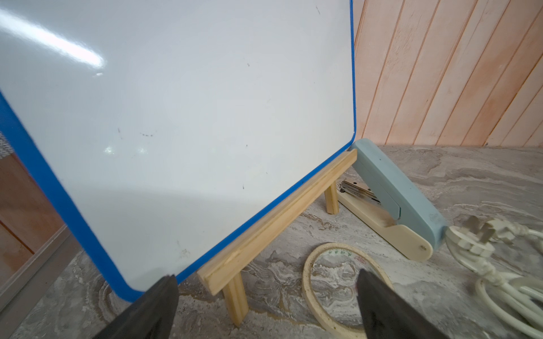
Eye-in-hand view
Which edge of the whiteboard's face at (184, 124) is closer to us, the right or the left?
The left edge.
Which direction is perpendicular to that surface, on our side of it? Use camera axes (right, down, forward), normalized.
(0.69, 0.11, -0.71)
